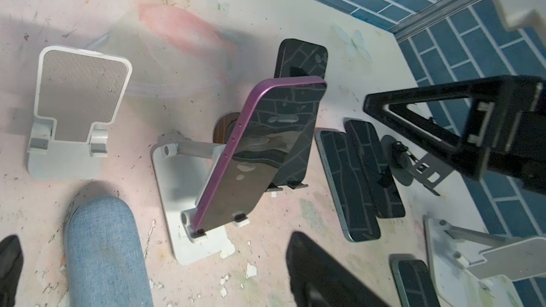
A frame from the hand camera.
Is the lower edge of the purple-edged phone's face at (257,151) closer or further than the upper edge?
Further
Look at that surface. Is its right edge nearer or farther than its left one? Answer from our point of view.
Farther
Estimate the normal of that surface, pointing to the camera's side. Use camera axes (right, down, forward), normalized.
[0.64, 0.67, -0.38]
